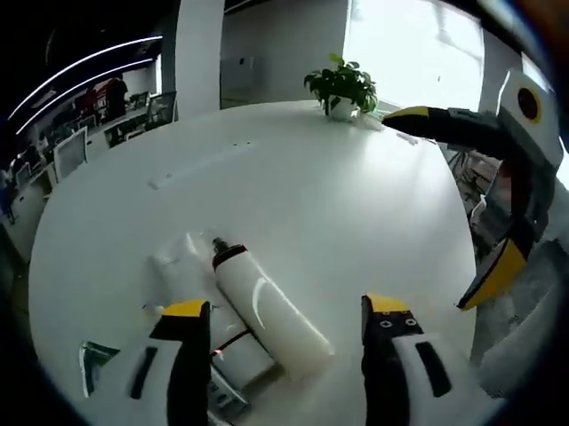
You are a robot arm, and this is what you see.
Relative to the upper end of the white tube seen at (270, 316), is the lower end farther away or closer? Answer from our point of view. Closer
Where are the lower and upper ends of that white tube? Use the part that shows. (320, 368) and (226, 259)
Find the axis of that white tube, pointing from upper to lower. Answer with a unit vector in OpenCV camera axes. x=0.64, y=0.56, z=-0.53
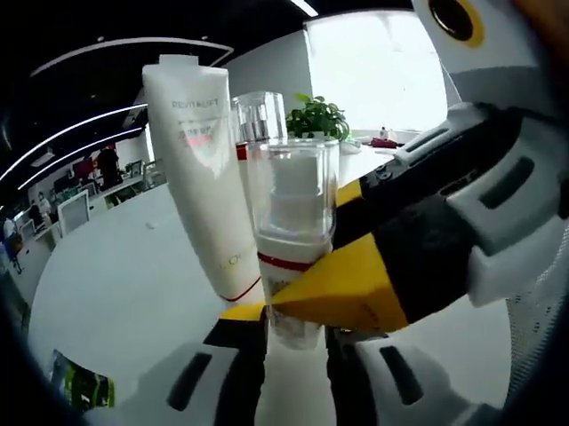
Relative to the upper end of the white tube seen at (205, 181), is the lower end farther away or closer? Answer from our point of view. Farther away
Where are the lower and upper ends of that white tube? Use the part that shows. (246, 305) and (189, 53)
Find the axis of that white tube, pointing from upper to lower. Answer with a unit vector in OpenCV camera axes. x=0.15, y=0.93, z=0.34
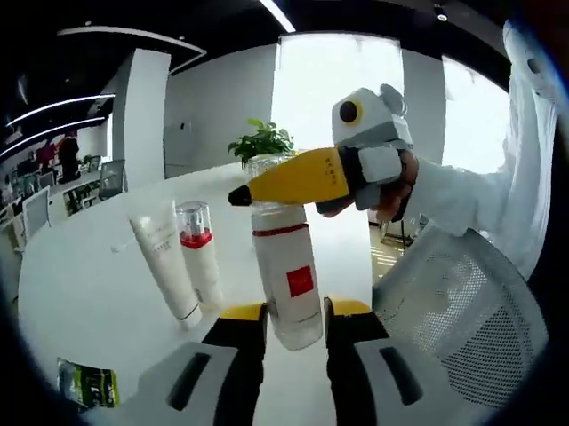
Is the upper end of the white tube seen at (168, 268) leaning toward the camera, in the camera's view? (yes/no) Yes
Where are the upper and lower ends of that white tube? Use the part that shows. (151, 206) and (194, 325)
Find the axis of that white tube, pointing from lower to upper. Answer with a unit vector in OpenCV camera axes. x=0.01, y=-0.94, z=-0.35
